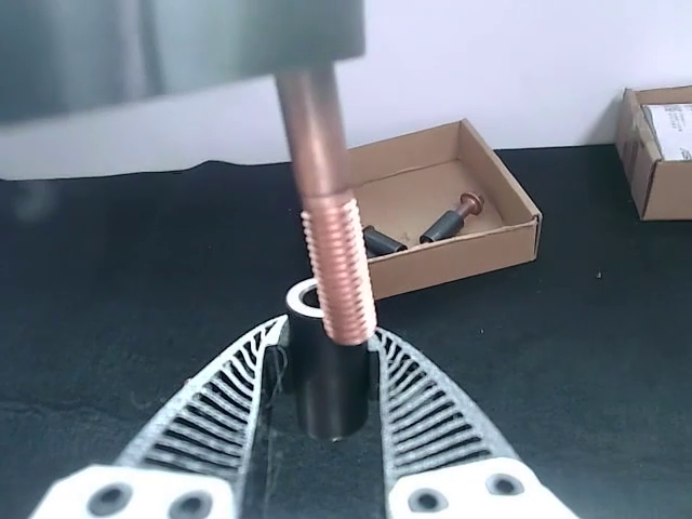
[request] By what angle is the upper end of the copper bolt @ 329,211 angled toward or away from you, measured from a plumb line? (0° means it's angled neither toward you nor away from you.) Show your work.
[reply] Ends: upper 303,68; lower 353,344
Axis, lower to upper (right, down, forward): [-0.16, -0.90, -0.41]
Up: [-0.21, -0.72, -0.66]
Result: away by 17 degrees
